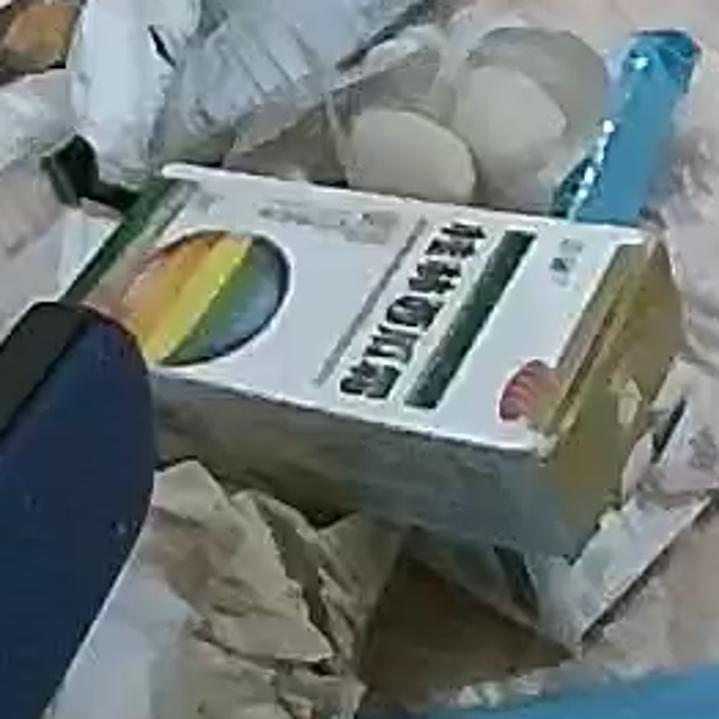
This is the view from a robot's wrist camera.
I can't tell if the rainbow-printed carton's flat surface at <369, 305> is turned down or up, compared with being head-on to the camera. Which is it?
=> Up
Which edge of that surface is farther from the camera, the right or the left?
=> Left
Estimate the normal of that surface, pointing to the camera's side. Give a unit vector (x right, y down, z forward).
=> (-0.32, -0.65, -0.69)
